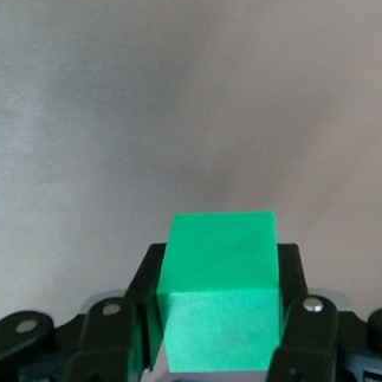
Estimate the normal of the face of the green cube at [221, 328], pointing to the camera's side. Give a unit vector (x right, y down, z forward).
[-0.14, 0.56, -0.81]

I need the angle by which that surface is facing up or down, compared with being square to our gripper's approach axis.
Down by 17°

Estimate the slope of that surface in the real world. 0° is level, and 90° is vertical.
15°

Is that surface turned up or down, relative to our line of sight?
Down

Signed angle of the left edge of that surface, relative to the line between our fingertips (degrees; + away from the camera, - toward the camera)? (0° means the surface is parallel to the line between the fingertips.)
2

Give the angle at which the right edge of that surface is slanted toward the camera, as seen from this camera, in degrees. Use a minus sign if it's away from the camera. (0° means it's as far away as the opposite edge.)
7

